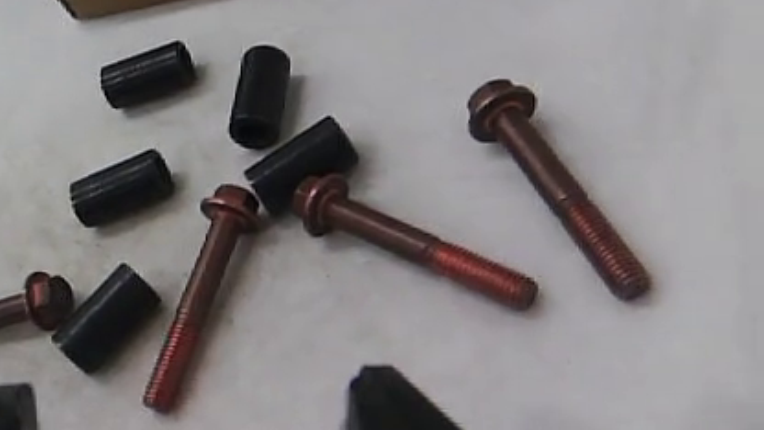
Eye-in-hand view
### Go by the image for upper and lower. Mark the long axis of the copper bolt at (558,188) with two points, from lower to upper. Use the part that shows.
(639,296) and (482,86)

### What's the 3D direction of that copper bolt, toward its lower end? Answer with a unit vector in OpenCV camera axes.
[0.39, 0.73, -0.57]

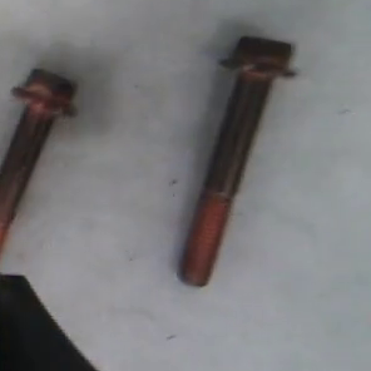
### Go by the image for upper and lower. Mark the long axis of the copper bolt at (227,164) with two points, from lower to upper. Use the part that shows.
(190,284) and (267,39)

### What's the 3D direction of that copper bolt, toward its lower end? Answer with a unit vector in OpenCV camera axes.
[-0.28, 0.94, 0.18]

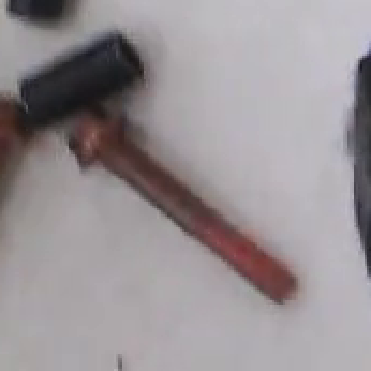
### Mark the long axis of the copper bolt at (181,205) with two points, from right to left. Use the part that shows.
(292,294) and (78,121)

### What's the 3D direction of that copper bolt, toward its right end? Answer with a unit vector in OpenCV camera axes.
[0.79, 0.58, -0.18]

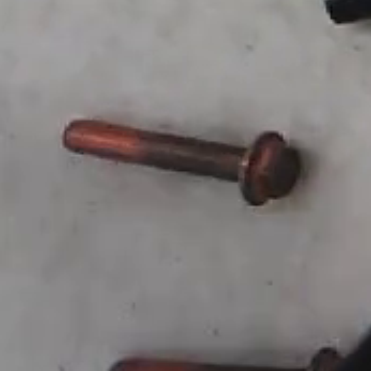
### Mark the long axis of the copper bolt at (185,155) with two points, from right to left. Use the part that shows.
(299,175) and (63,134)

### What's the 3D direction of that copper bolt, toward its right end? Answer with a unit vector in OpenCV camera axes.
[0.83, 0.20, -0.52]

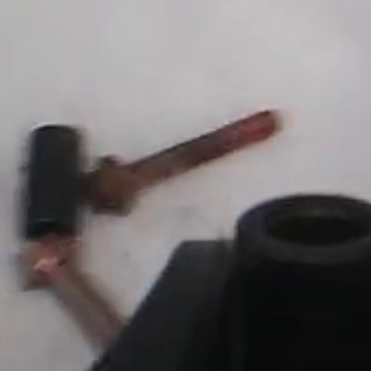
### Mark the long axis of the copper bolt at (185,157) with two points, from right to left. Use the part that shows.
(280,119) and (87,196)

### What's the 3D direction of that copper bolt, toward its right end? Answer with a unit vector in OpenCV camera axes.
[0.81, -0.33, 0.49]

